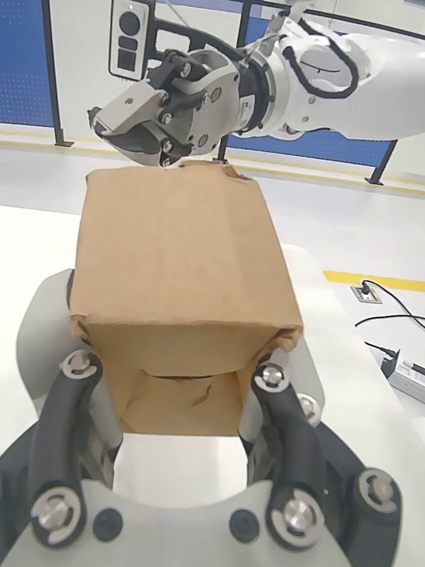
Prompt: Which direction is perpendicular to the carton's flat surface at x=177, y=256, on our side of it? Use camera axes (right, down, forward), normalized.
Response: (0.14, -0.58, -0.80)

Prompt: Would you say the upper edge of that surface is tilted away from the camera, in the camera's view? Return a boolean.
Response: True

